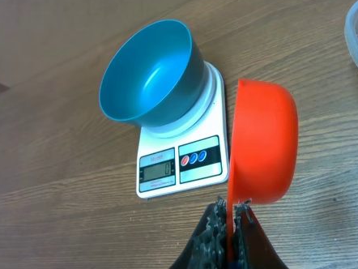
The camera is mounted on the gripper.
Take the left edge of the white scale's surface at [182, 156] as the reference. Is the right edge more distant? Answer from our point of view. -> No.
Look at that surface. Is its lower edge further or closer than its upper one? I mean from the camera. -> Closer.
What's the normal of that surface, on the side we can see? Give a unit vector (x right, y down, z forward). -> [-0.59, -0.30, -0.75]
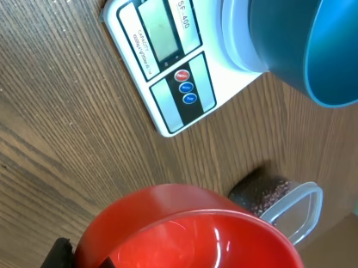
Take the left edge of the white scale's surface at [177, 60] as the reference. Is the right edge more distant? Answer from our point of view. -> Yes.
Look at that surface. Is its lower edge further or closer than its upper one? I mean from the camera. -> Further.
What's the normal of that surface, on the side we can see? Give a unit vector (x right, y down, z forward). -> [0.52, 0.55, -0.65]
